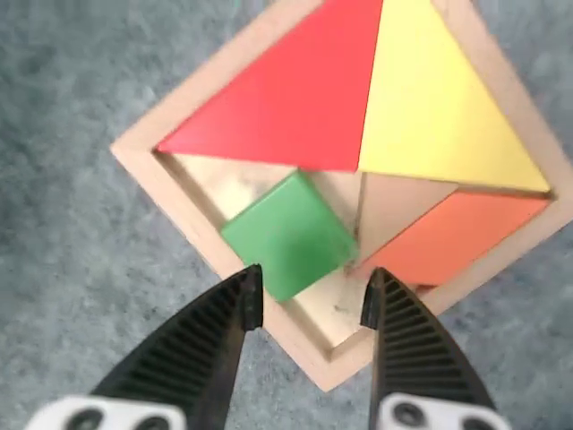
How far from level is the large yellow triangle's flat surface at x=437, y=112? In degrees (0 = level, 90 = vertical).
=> 1 degree
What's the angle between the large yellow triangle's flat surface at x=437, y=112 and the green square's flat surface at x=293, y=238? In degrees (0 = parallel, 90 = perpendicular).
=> 3 degrees
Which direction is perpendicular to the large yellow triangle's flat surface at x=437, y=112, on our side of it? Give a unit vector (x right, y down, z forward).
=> [0.03, 0.20, -0.98]
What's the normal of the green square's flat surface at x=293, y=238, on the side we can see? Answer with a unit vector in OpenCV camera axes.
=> [0.00, 0.25, -0.97]
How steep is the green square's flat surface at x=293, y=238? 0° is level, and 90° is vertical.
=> 3 degrees
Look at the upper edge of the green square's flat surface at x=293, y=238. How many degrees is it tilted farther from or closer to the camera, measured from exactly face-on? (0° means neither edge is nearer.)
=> Closer by 18 degrees
